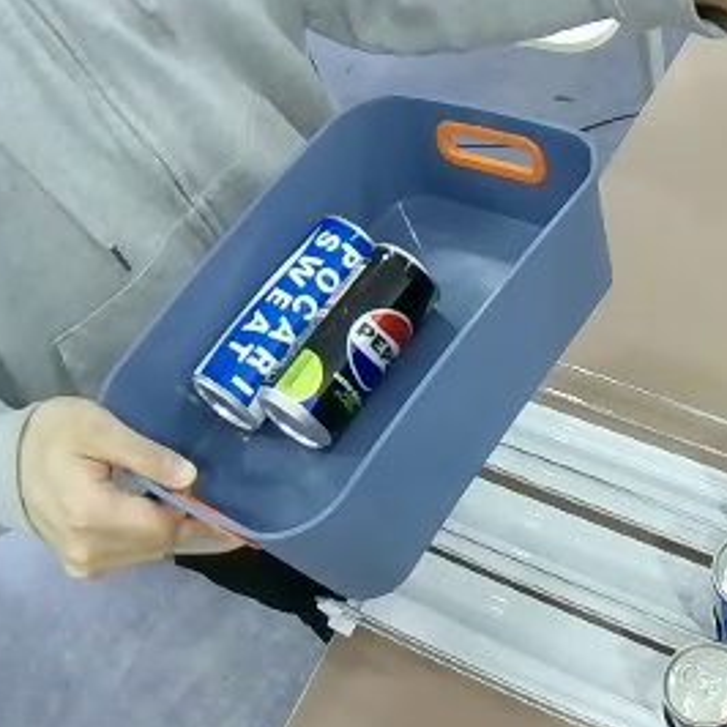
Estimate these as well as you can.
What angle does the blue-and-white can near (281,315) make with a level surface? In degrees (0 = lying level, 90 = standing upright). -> 3 degrees
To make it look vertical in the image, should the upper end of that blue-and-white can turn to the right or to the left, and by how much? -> turn it 39 degrees to the left
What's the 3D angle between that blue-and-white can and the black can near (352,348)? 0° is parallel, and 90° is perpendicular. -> 3 degrees
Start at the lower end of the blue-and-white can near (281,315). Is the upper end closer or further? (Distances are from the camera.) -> further
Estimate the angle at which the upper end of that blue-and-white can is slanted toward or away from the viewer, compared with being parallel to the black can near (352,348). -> 3 degrees away from the viewer
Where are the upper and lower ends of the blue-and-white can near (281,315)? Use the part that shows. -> (356,225) and (209,408)
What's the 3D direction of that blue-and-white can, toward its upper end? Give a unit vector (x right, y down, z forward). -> x=0.57, y=-0.75, z=0.35
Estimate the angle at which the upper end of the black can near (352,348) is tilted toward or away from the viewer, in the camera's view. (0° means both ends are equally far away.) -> 18 degrees away from the viewer
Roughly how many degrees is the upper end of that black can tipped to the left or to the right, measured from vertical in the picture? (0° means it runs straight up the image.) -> 38 degrees to the right
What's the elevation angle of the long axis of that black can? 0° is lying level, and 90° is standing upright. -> 1 degree
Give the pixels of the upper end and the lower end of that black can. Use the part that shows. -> (419,263) and (287,434)
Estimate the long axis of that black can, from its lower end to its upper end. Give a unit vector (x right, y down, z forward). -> x=0.58, y=-0.76, z=0.30
